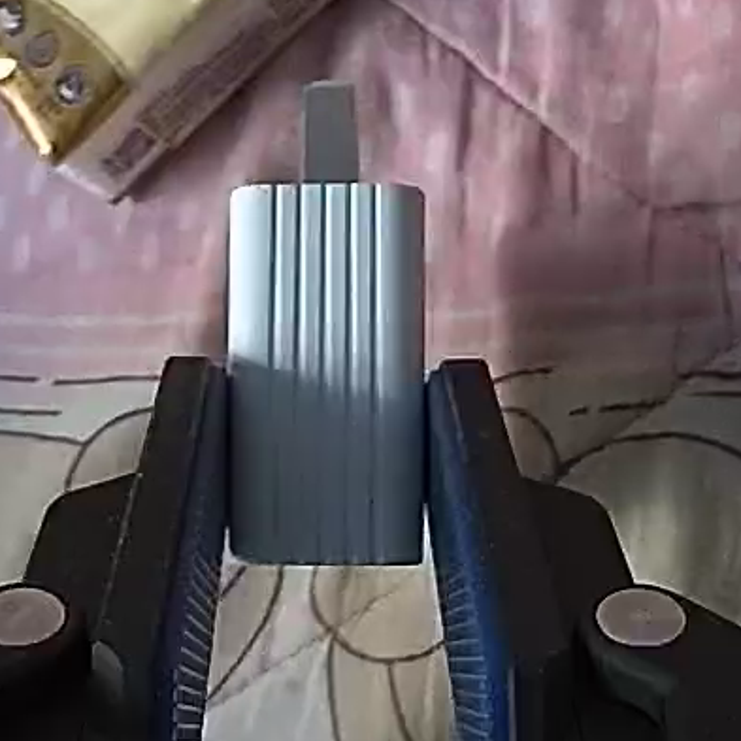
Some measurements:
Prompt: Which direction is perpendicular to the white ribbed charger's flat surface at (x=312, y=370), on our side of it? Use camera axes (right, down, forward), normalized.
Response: x=0.00, y=-0.06, z=-1.00

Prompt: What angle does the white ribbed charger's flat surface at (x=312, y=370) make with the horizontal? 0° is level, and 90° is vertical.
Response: 13°.

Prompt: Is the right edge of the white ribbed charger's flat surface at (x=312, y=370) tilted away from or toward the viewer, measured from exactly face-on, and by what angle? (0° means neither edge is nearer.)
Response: 3° toward.

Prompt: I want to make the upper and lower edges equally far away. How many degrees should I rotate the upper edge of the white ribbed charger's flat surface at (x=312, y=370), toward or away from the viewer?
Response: Turn it 4° toward the viewer.

